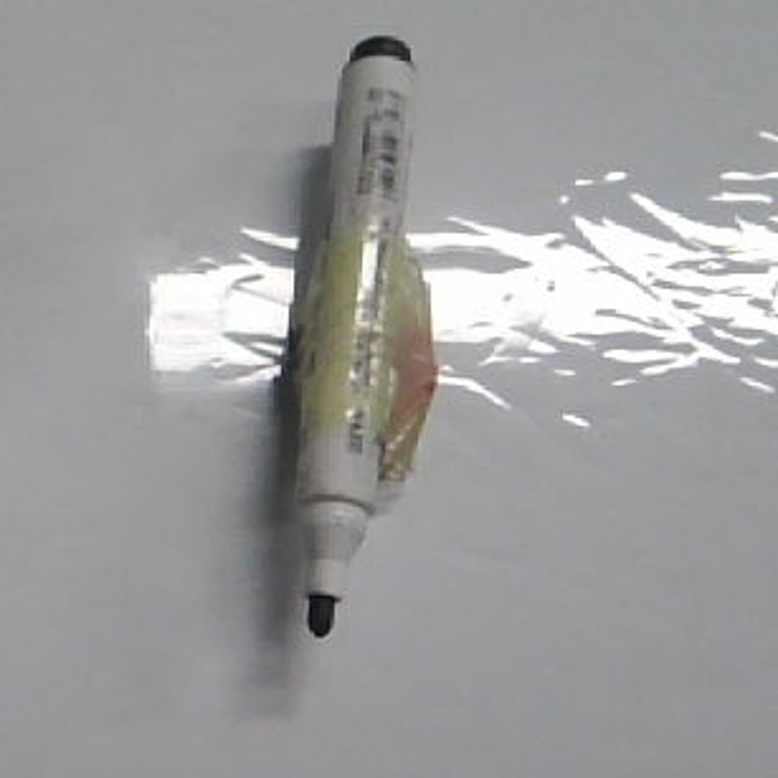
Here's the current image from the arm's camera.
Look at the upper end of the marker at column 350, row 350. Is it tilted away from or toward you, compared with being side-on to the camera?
Away
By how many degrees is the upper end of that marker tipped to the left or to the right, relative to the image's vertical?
Right by 6°
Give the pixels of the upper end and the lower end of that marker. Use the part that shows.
column 383, row 36 and column 322, row 635
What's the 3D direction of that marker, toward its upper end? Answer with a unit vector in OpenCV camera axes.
[0.06, -0.89, 0.45]
